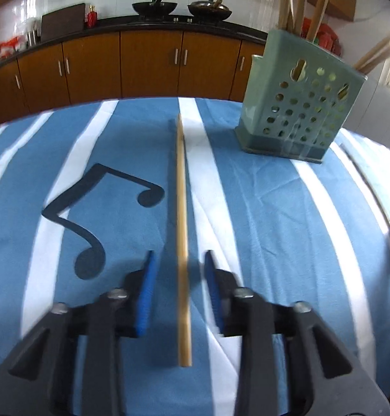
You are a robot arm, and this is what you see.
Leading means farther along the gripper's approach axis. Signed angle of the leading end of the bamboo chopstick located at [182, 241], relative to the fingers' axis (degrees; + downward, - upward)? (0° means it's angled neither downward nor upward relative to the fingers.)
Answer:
-39
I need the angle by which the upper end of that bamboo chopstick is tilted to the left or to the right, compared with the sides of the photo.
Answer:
1° to the left
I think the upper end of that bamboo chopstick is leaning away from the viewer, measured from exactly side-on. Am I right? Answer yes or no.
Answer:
yes
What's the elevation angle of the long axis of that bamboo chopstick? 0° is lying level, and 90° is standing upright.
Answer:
1°
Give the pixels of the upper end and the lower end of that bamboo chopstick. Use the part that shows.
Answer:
[179, 114] and [184, 366]
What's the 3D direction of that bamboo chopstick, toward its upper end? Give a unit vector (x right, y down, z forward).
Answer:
x=-0.06, y=-0.81, z=0.58
